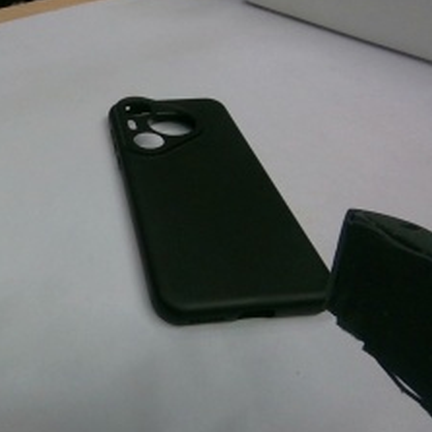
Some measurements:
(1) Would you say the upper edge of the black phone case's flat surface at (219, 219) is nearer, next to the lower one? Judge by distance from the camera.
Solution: no
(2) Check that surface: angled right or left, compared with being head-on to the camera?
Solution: right
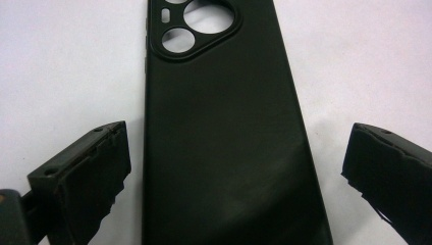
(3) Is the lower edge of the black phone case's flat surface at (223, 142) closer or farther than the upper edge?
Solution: closer
